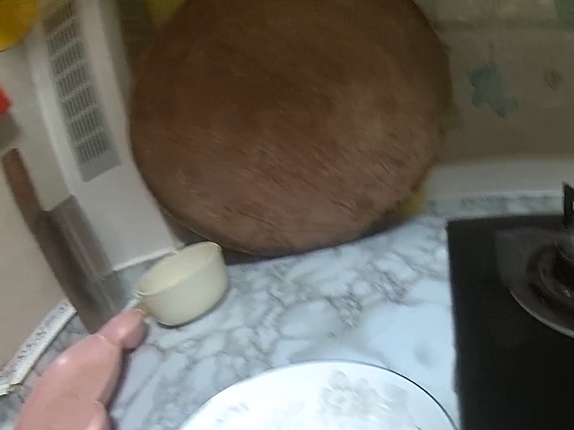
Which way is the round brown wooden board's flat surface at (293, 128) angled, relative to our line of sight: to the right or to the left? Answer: To the left.
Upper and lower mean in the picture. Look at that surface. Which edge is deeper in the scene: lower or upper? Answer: The lower edge.
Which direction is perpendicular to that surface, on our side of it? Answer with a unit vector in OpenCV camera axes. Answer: x=-0.16, y=0.40, z=-0.90
